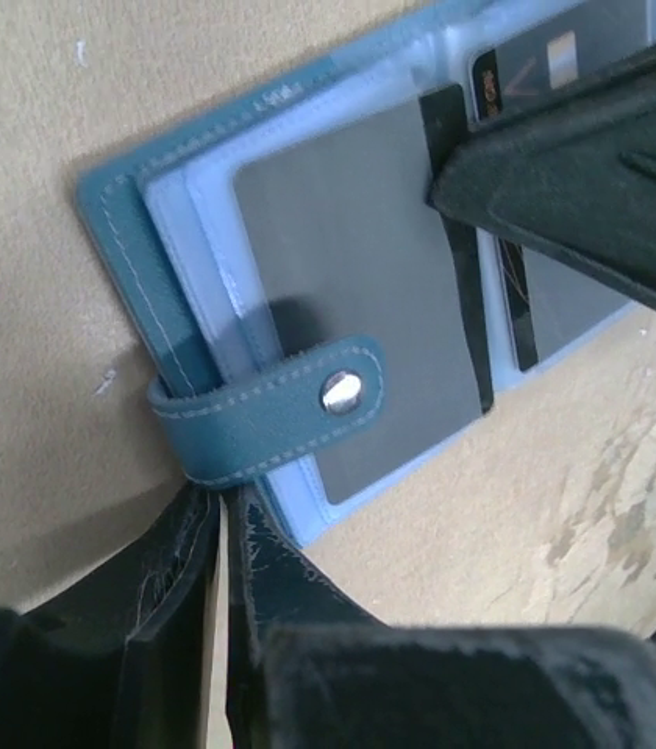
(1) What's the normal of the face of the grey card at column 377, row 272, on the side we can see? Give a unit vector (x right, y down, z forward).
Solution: x=0.59, y=0.29, z=-0.75
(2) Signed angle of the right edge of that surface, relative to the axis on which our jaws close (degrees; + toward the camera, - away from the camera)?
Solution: -30
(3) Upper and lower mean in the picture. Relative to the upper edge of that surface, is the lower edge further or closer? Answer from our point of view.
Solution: Further.
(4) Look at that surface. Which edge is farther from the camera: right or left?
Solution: The right edge.
